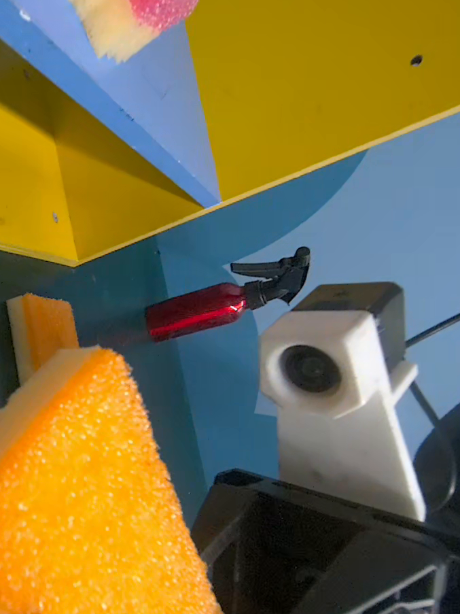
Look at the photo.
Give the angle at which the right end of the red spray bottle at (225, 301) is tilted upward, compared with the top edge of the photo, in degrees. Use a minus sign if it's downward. 20
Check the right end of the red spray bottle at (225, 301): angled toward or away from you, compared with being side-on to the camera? toward
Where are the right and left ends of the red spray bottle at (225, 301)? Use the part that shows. (316, 267) and (148, 330)
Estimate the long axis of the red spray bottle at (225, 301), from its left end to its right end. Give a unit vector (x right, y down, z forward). (0.92, -0.32, -0.21)
